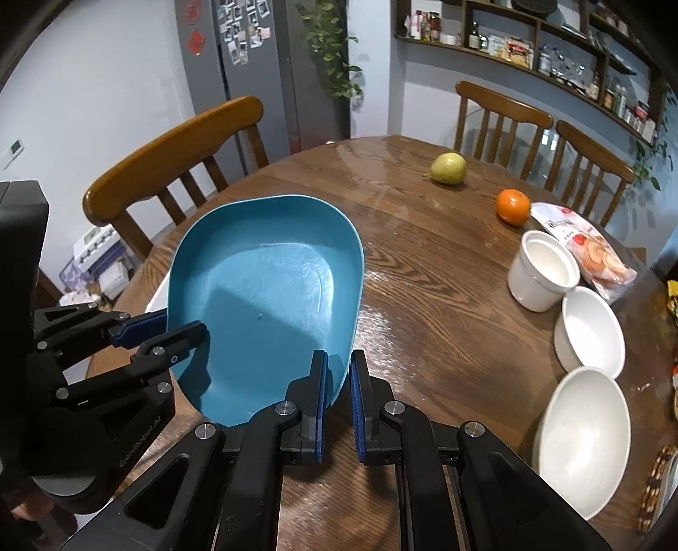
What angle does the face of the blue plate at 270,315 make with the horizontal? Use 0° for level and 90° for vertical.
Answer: 17 deg
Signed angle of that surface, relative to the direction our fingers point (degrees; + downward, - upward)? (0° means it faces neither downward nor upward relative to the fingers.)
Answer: -36
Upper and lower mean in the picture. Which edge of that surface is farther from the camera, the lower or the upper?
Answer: the upper edge
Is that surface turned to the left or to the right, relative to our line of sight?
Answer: to the left
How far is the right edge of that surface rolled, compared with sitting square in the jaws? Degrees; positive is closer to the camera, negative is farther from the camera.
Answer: 8
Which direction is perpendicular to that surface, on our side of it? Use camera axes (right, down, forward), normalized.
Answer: [-0.12, -0.41, -0.91]
